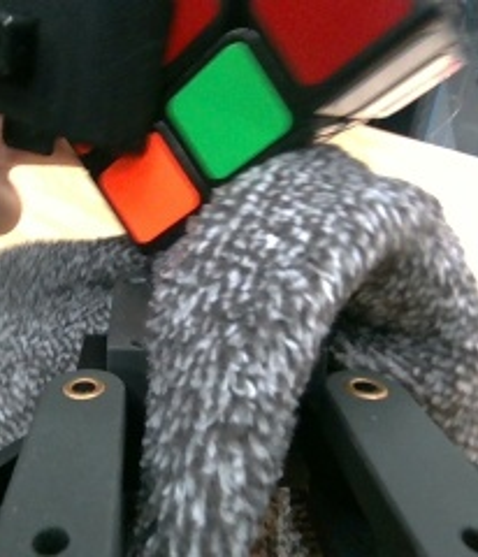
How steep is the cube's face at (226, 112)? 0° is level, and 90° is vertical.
87 degrees
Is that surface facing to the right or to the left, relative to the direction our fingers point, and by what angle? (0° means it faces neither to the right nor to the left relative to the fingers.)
to the left by 26 degrees
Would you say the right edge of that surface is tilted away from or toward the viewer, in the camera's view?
toward the viewer
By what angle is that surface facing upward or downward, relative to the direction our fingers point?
downward by 13 degrees
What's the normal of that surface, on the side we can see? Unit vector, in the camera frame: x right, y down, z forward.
(-0.29, 0.47, -0.83)
